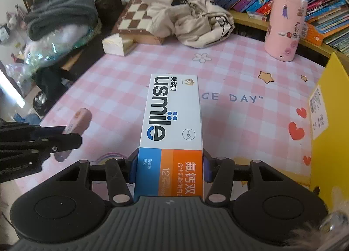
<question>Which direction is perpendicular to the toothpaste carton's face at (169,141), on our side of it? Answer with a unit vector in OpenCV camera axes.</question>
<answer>[0.00, -0.49, -0.87]</answer>
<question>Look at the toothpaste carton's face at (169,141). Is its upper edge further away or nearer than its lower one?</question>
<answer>further away</answer>
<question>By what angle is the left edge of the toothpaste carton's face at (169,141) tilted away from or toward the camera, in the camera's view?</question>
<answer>away by 1 deg</answer>
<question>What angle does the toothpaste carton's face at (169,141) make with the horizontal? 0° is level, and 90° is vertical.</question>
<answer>6 deg</answer>
